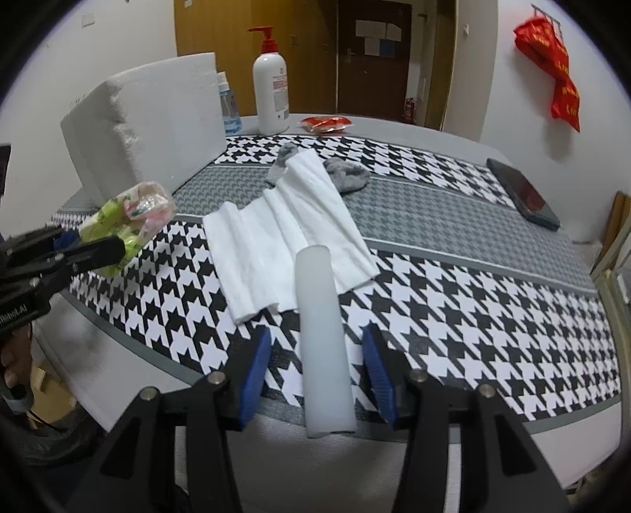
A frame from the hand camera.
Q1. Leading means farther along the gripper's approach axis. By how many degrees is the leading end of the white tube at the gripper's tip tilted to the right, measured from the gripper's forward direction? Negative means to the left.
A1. -5

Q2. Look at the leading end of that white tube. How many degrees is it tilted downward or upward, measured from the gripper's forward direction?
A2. up by 36 degrees

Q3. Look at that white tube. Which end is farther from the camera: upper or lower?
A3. upper

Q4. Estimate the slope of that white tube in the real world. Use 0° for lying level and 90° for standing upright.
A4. 2 degrees

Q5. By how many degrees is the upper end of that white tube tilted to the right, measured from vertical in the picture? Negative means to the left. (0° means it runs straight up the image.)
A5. -5

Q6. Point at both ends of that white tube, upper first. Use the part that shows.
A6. (313, 245) and (331, 436)

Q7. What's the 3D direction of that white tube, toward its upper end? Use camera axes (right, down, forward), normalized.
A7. (-0.07, -0.74, 0.67)

